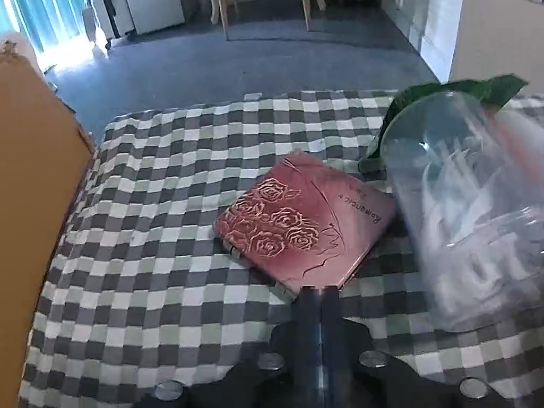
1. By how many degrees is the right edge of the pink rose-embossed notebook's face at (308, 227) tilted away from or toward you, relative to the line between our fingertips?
3° toward
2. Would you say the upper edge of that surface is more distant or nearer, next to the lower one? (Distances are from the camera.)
more distant
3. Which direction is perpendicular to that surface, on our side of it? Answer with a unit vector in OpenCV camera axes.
(-0.14, -0.62, -0.77)
